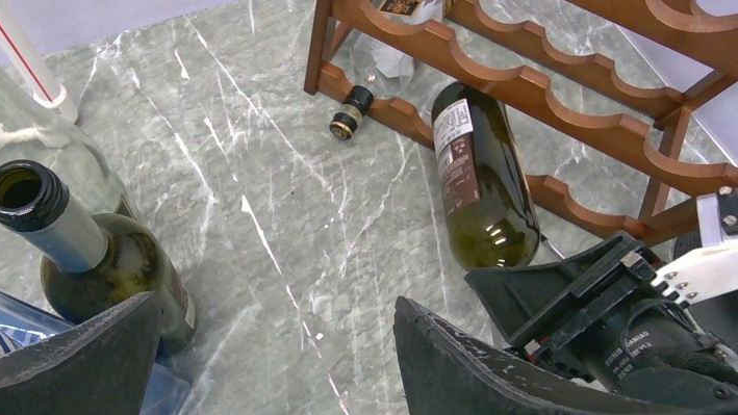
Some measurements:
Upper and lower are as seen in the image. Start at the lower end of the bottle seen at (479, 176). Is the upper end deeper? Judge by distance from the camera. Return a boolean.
true
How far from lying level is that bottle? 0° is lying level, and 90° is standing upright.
10°
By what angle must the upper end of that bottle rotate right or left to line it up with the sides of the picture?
turn it right by 13°
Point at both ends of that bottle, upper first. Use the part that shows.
(457, 82) and (500, 268)
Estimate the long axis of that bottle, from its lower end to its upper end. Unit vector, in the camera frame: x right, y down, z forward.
[-0.06, -0.81, 0.58]
